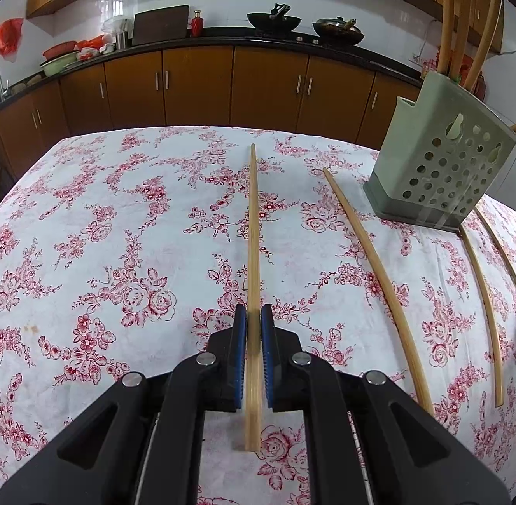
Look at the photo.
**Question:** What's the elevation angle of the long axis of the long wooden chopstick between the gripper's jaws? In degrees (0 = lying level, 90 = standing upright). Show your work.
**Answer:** Ends: upper (253, 143); lower (254, 452)
Axis, lower to upper (right, down, forward): x=-0.01, y=-0.79, z=0.61
Up: x=0.10, y=-0.62, z=-0.78
Result: 0°

